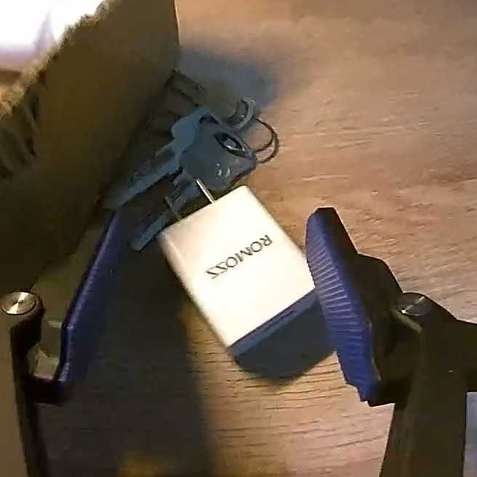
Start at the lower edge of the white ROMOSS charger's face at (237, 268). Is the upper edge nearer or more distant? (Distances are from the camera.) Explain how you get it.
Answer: Normal (right, down, forward): x=-0.13, y=-0.47, z=-0.87
Result: more distant
